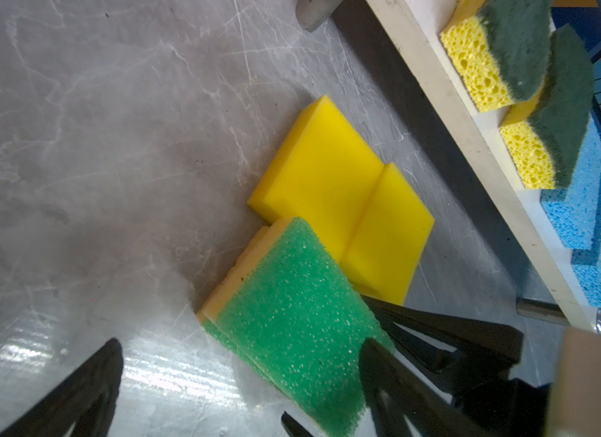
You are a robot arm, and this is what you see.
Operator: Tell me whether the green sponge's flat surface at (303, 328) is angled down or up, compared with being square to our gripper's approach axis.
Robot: Up.
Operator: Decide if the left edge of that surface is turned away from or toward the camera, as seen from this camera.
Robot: Toward.
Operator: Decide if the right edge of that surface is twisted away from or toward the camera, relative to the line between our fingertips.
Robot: Away.
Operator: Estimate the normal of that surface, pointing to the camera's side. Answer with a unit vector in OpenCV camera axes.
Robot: [0.60, -0.01, -0.80]
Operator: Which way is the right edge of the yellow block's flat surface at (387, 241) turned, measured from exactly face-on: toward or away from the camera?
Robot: Away.
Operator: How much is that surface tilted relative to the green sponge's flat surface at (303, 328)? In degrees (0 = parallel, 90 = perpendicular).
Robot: 2°.
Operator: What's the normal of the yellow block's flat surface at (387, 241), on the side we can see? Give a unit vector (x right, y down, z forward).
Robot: [0.58, -0.01, -0.82]
